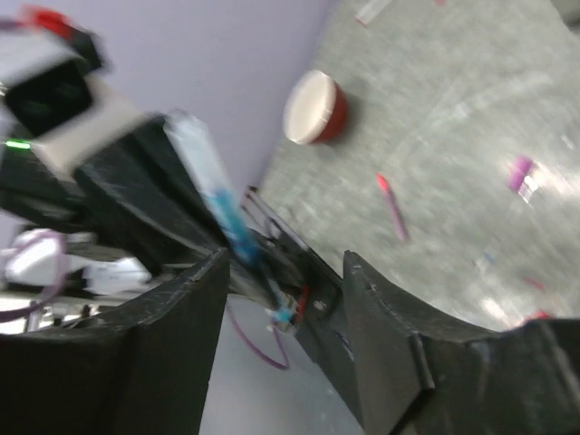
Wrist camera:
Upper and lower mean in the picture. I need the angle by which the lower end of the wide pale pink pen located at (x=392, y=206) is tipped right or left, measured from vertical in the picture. Right by 20 degrees.
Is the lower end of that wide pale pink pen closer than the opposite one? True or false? True.
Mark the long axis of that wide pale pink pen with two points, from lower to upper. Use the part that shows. (x=404, y=241) and (x=380, y=172)
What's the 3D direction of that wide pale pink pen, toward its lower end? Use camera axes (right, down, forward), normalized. [0.15, 0.84, -0.52]
